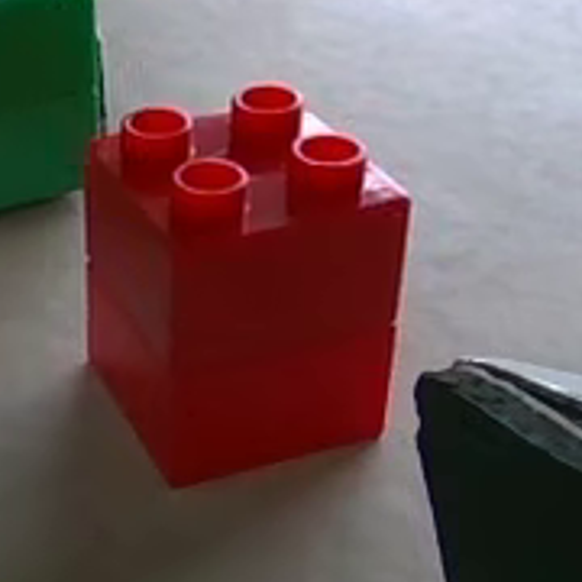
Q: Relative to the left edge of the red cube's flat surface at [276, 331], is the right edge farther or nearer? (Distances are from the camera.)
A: Farther.
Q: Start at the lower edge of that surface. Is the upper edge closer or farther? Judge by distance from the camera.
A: Closer.
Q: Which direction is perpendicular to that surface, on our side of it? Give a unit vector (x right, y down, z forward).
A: x=0.42, y=0.51, z=-0.75
